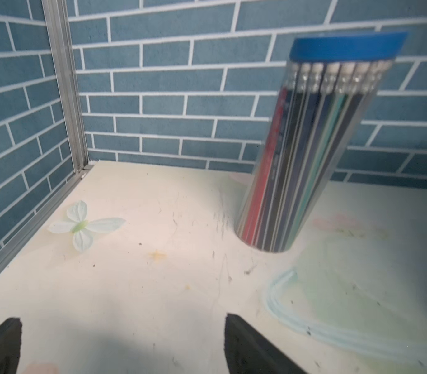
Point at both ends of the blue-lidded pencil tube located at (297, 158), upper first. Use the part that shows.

(352, 34) and (258, 248)

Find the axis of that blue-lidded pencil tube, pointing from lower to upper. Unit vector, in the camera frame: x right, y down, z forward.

(0.18, -0.85, -0.49)

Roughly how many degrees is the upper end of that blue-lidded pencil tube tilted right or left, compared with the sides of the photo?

Right by 24°.

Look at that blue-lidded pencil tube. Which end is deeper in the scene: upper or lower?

The lower end.

